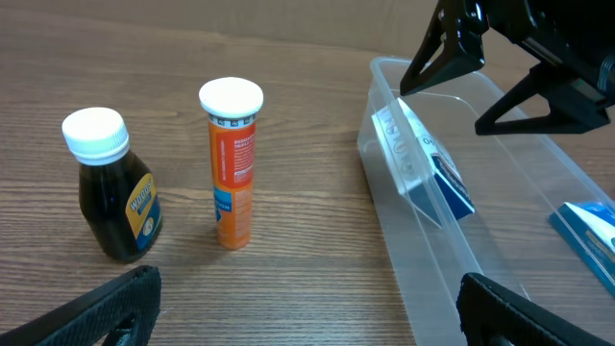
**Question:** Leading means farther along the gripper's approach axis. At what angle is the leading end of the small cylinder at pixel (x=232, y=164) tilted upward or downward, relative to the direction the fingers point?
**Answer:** 71 degrees downward.

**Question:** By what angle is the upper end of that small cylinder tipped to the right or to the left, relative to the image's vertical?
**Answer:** 2 degrees to the left.

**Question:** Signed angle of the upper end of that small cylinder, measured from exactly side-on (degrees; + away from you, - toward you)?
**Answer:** -48

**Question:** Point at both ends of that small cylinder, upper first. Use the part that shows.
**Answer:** (x=230, y=77) and (x=235, y=249)

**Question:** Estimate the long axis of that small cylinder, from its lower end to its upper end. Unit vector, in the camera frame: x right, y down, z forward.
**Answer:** [0.15, -0.70, -0.70]

